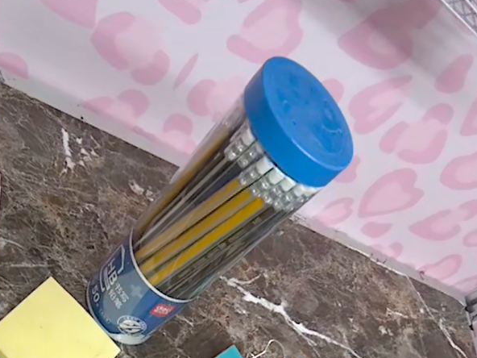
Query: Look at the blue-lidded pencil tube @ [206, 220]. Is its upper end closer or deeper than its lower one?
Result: closer
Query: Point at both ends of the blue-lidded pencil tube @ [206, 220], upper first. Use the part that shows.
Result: [329, 93] and [103, 327]
